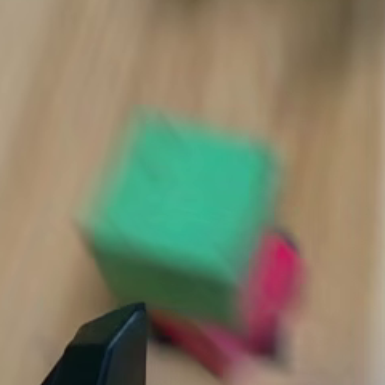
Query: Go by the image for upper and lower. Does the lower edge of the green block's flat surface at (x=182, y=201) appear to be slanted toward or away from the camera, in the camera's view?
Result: Toward
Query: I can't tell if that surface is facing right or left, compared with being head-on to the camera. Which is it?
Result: Left
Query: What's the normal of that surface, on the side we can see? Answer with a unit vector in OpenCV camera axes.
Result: (-0.12, -0.52, -0.84)
